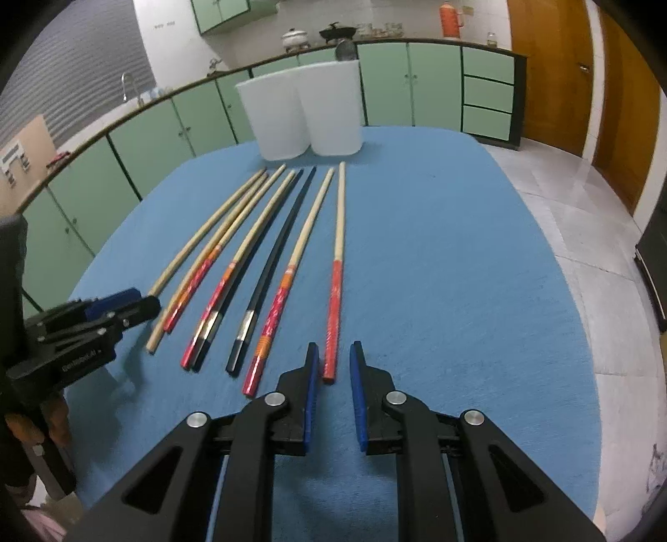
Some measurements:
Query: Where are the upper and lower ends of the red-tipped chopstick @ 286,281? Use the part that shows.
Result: 332,168 and 247,396
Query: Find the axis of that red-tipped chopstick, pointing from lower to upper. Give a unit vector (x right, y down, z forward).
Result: [0.18, -0.74, 0.65]
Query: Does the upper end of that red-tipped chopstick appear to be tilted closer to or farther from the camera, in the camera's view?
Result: farther
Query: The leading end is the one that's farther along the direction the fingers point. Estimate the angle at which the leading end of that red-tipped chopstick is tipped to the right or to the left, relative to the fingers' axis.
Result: 13° right
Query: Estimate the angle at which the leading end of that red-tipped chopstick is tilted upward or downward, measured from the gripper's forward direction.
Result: 37° up
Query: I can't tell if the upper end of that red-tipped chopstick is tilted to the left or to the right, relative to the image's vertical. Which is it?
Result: right
